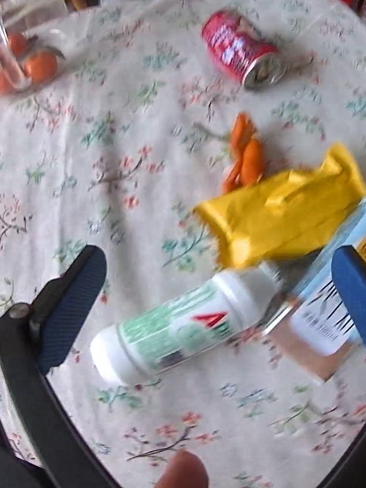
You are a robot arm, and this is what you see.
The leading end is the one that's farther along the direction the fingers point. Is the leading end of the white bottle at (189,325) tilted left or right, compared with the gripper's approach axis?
right
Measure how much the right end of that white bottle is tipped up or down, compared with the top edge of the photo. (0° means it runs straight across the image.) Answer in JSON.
{"direction": "up", "degrees": 27}
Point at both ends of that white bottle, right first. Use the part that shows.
(278,274) and (95,366)
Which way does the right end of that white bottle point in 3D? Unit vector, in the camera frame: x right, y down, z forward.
[0.89, -0.44, 0.12]
